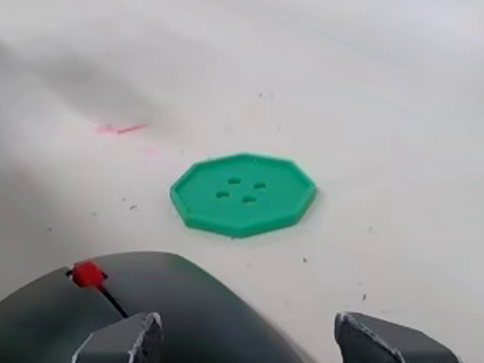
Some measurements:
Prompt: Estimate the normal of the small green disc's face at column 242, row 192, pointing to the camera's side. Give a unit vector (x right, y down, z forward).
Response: x=-0.06, y=-0.84, z=-0.53

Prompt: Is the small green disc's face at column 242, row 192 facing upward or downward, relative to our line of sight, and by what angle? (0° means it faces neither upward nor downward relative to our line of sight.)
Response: 57° upward.

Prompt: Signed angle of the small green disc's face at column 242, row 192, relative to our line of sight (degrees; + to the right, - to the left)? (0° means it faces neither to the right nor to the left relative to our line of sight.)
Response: -6

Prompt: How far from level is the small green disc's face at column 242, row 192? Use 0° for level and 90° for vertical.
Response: 2°.

